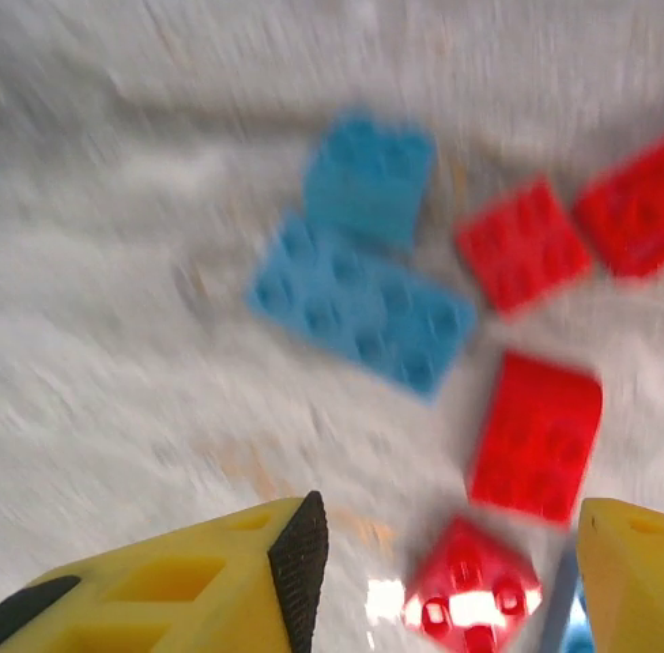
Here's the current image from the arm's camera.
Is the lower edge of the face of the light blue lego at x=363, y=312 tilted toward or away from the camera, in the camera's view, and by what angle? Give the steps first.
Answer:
Normal (right, down, forward): [-0.13, 0.00, -0.99]
Result: 2 degrees toward
